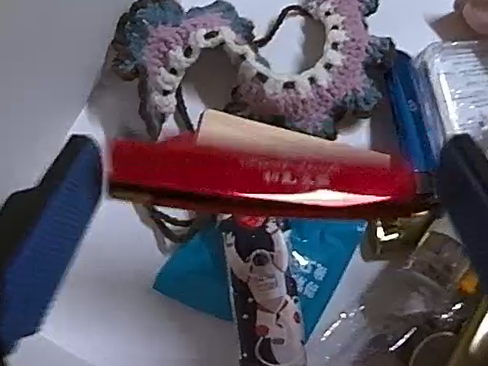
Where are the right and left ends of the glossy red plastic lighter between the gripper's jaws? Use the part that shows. (427, 197) and (108, 162)
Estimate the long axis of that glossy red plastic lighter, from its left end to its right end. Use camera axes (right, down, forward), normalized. [0.99, 0.12, 0.06]
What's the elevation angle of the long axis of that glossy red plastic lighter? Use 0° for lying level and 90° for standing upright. 2 degrees
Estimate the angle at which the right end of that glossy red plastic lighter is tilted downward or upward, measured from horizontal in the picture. 6 degrees down
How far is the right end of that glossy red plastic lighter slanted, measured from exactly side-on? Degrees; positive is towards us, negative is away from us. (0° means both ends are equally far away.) -7
